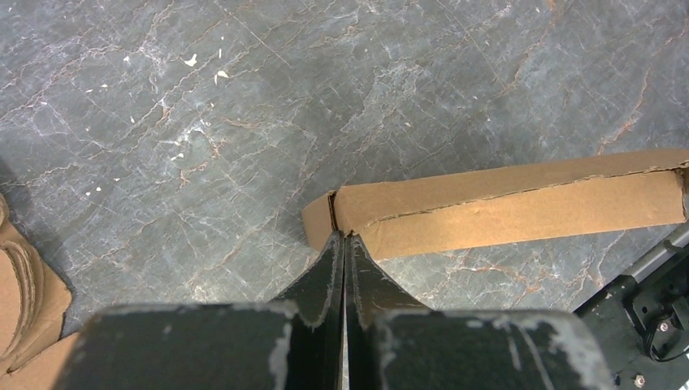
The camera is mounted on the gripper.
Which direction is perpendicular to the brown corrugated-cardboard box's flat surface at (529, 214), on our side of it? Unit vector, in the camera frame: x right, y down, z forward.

x=0.22, y=0.05, z=-0.97

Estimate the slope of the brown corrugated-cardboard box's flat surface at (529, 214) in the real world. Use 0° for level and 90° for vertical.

9 deg

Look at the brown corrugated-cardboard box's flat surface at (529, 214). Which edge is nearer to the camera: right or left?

the left edge

